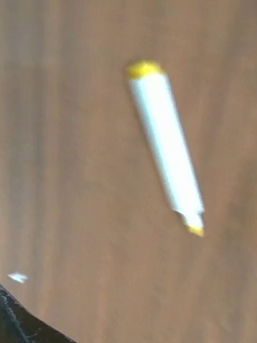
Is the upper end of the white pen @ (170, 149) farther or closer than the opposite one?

closer

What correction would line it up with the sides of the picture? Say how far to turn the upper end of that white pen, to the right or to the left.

turn it 18 degrees right

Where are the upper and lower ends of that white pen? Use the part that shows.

(141, 60) and (198, 236)

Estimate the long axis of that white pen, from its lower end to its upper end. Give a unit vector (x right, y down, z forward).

(-0.32, -0.85, -0.42)

